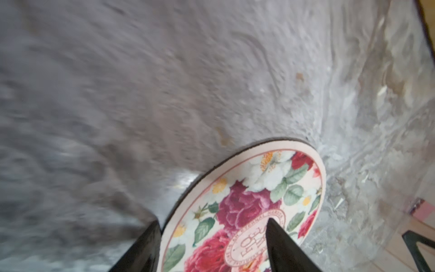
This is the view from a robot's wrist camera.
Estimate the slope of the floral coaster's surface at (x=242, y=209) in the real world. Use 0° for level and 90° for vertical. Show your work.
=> Normal (right, down, forward): x=0.40, y=0.35, z=-0.85
Up: x=0.41, y=0.35, z=-0.85
Result: 1°.
